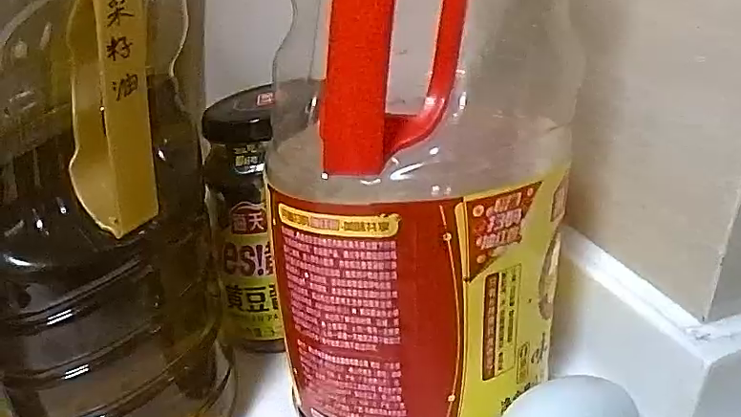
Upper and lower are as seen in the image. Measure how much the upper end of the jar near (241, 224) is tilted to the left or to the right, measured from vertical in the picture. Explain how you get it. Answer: Ends: upper (235, 91); lower (260, 357)
Result: Left by 5 degrees.
